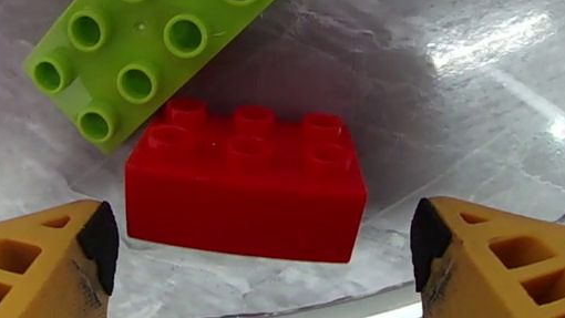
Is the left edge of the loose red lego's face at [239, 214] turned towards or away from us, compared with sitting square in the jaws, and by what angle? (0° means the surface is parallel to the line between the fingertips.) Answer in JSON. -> {"direction": "away", "degrees": 2}
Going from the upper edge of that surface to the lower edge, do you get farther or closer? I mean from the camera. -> Farther.
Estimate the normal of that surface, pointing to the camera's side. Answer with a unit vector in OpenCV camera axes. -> x=0.01, y=0.47, z=-0.88
